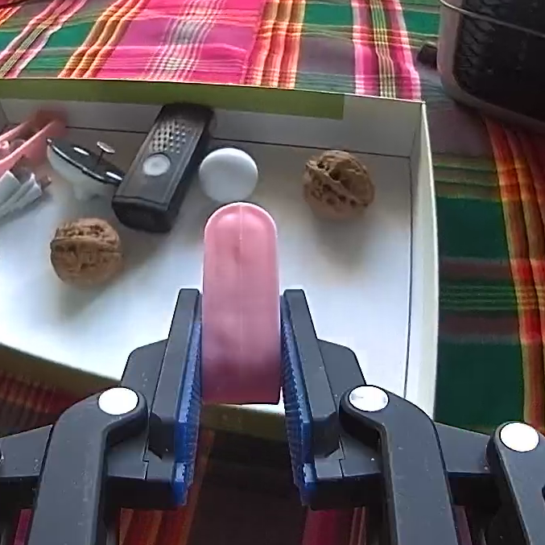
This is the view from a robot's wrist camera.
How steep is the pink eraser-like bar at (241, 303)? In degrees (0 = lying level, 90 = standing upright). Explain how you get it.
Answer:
Ends: upper (243, 203); lower (239, 402)
Axis, lower to upper (right, down, forward): (-0.01, -0.96, 0.30)
Up: (-0.02, -0.54, -0.84)
Result: 16°
